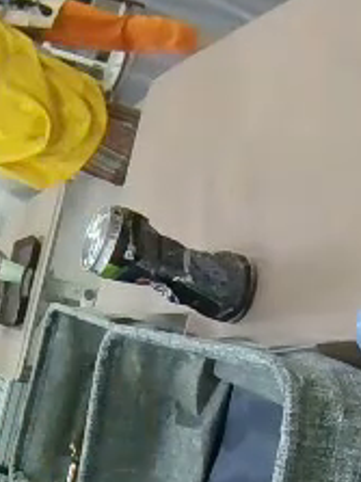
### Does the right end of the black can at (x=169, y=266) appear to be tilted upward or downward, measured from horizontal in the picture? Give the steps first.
Ends: right (x=252, y=300); left (x=84, y=234)
Result: Downward.

